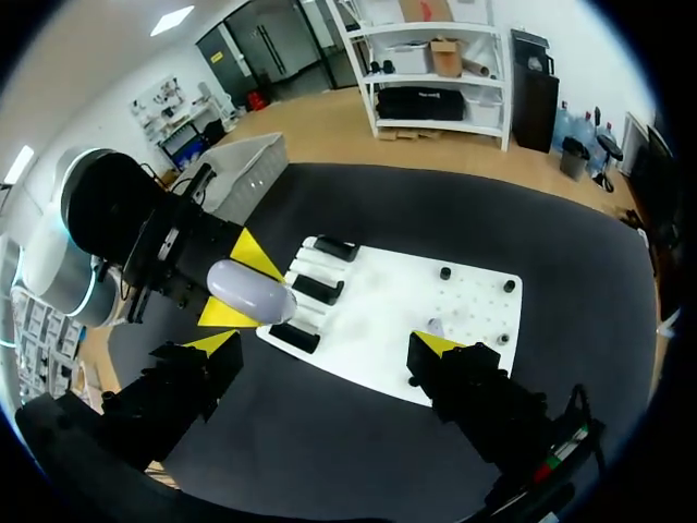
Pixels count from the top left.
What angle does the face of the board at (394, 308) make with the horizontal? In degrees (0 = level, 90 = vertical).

0 deg

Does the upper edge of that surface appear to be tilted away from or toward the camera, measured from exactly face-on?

away

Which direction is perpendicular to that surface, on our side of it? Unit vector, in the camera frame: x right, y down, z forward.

[-0.25, -0.52, -0.82]

